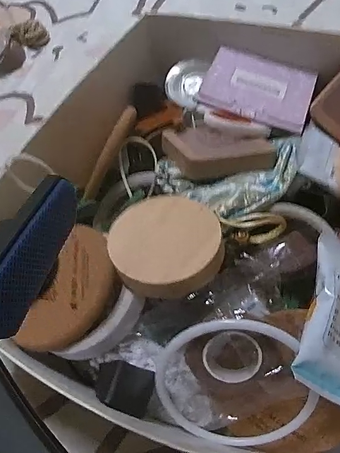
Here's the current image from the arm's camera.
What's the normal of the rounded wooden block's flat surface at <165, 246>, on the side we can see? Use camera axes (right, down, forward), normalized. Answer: [-0.18, -0.63, -0.76]
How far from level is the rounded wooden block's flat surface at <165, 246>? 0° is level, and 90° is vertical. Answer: 12°.
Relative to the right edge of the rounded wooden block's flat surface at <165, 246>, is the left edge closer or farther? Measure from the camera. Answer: Farther.
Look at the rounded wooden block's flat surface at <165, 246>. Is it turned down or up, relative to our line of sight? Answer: Up.
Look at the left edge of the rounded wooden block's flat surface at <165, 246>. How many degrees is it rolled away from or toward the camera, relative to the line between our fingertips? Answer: Away from the camera by 4°.
